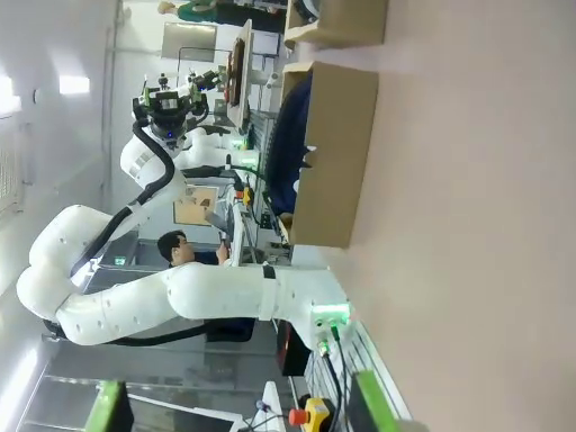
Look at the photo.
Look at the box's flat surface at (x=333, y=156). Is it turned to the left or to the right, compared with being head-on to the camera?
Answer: right
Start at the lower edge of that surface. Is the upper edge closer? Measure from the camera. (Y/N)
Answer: Y
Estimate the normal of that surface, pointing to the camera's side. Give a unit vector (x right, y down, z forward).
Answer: (0.19, 0.33, -0.93)
